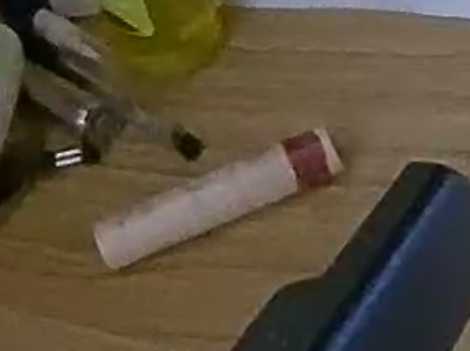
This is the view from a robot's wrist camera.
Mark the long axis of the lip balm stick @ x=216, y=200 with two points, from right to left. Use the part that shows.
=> x=336, y=146 and x=97, y=253
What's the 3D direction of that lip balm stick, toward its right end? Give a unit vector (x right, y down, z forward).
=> x=0.90, y=-0.40, z=-0.16
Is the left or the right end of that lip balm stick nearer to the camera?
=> Right
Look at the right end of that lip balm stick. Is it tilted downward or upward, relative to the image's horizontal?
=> Up
